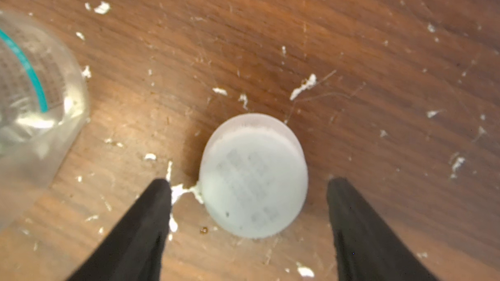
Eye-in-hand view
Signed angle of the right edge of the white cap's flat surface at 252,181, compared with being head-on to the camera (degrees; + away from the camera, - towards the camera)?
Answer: 4
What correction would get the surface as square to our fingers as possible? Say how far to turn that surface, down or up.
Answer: turn it down by 29 deg
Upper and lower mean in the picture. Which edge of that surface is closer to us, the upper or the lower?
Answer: upper
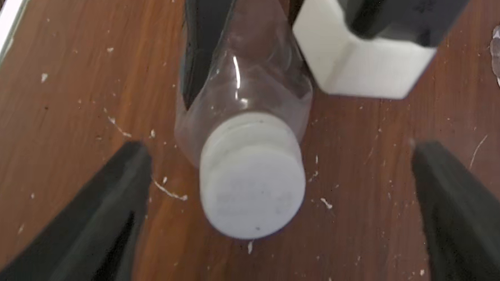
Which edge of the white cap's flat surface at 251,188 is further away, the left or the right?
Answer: right
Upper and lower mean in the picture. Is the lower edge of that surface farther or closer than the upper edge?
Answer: farther
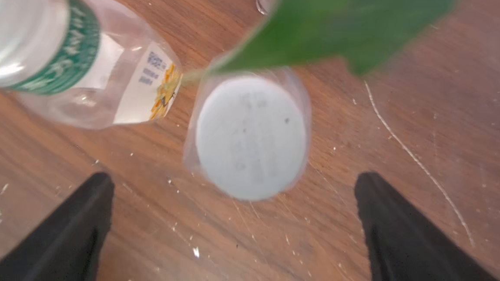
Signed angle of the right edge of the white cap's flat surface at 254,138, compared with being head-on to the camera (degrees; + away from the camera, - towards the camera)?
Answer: 6
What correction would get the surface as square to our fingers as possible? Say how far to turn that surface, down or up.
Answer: turn it down by 39 deg
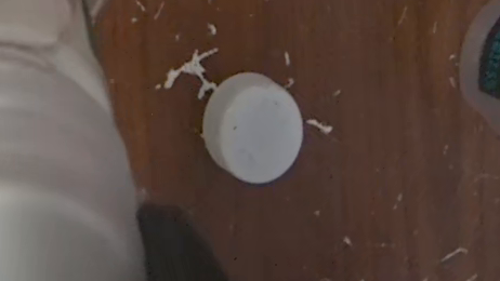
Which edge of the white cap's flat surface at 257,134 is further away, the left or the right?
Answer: right
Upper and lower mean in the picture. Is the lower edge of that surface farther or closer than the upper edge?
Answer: farther
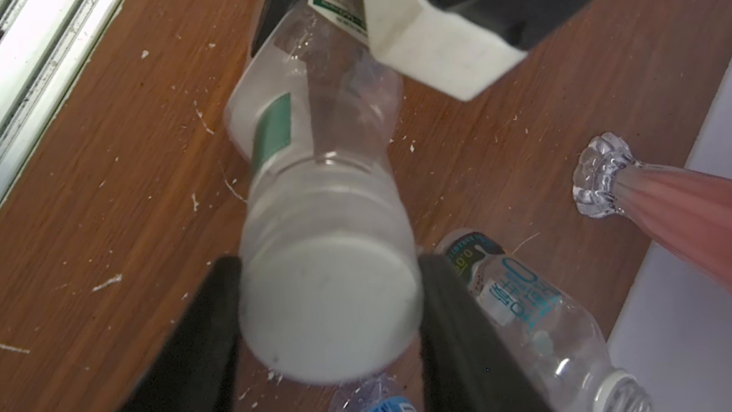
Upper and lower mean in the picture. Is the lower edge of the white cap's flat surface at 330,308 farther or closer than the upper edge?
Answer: farther
